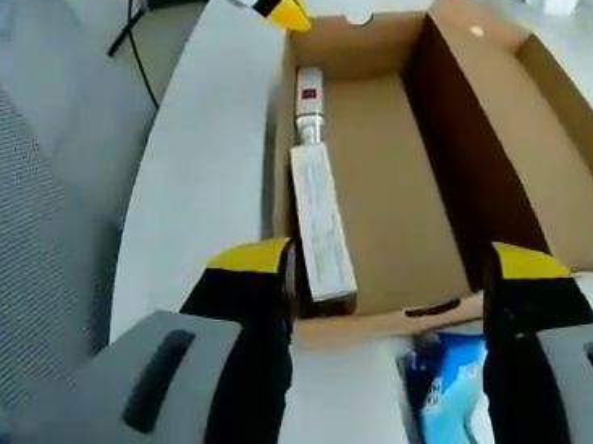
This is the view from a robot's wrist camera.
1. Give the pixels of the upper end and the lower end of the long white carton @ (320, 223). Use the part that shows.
(306, 141) and (336, 303)
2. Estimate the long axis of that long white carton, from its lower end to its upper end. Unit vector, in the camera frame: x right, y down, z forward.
[-0.10, -0.86, 0.50]
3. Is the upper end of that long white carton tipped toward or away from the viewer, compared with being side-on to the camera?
Away
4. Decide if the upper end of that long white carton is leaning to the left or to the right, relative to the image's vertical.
Left
